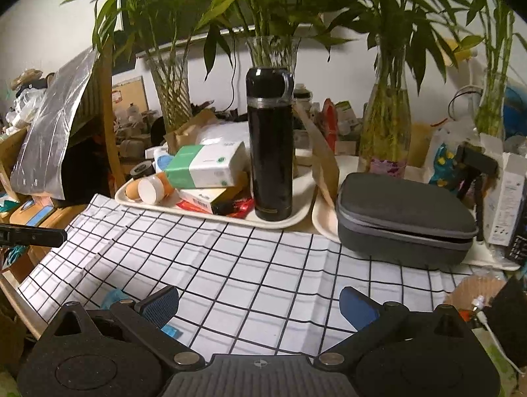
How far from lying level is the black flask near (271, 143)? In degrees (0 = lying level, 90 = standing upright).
88 deg
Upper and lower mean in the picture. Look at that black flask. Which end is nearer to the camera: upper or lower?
Upper
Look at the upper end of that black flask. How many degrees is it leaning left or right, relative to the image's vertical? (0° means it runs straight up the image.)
Left by 2 deg
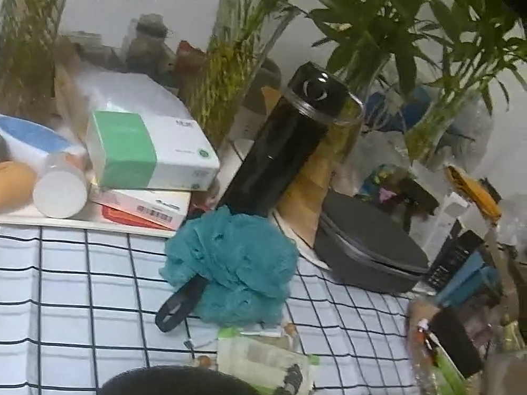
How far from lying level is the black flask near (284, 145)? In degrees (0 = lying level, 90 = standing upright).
89 deg
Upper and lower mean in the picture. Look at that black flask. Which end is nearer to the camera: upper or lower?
Upper
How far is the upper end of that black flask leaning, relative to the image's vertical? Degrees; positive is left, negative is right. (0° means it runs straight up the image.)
-32
